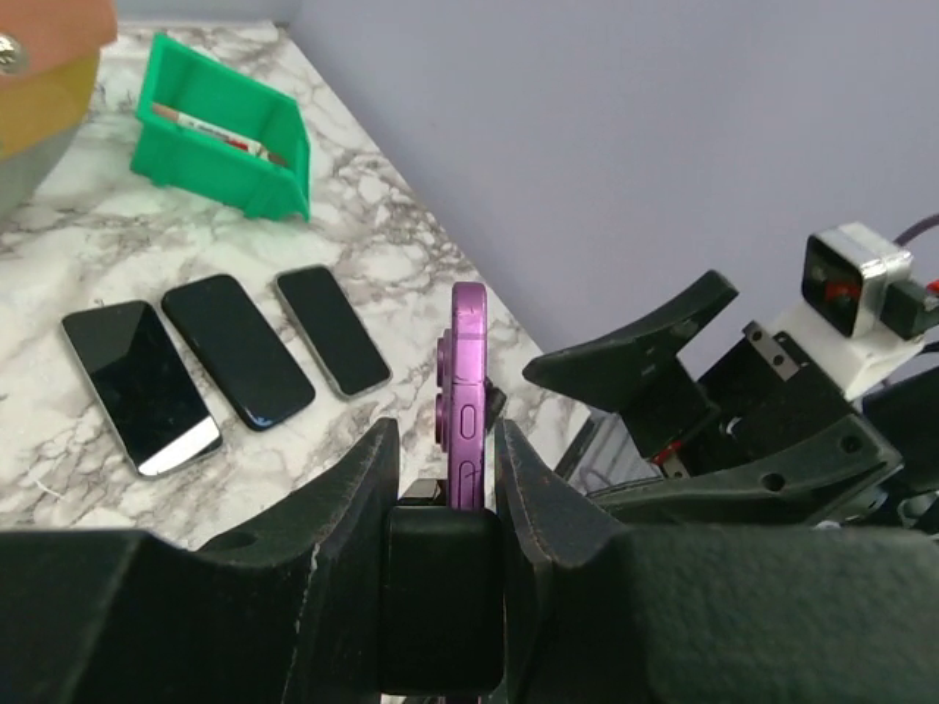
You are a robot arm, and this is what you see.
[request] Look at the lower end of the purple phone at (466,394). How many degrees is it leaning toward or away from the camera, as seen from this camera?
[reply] toward the camera by 7 degrees
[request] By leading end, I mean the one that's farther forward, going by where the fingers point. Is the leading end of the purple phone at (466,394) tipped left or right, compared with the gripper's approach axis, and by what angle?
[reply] right by 1 degree
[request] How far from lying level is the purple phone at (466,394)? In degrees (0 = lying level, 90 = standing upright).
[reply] 20 degrees
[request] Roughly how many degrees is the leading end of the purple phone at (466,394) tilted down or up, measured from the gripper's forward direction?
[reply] up by 29 degrees
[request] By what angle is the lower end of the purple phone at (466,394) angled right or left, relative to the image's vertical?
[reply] left by 1 degree
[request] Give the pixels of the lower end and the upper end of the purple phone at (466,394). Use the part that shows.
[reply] (464,509) and (469,282)
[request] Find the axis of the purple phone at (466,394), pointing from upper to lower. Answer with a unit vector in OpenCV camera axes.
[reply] [-0.02, 0.98, -0.20]
